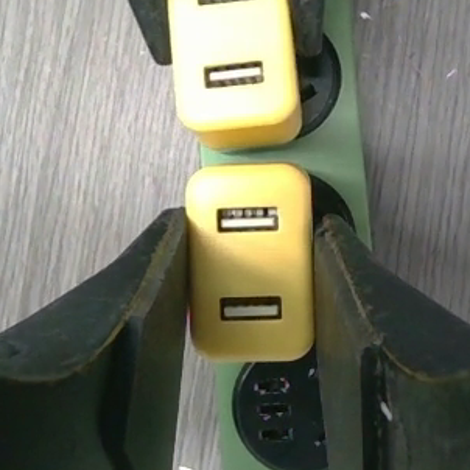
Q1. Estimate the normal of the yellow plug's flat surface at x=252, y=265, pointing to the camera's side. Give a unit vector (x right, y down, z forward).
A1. x=-0.08, y=0.07, z=-0.99

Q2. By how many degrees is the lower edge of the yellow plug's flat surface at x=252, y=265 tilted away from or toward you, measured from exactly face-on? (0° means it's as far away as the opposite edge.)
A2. 6 deg away

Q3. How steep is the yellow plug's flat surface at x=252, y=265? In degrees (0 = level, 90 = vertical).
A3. 3 deg

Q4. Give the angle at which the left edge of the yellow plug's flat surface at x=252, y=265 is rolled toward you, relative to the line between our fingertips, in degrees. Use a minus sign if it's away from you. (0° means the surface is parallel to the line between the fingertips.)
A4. -2

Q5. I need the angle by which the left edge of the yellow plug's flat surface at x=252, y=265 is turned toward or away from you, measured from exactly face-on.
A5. 3 deg away

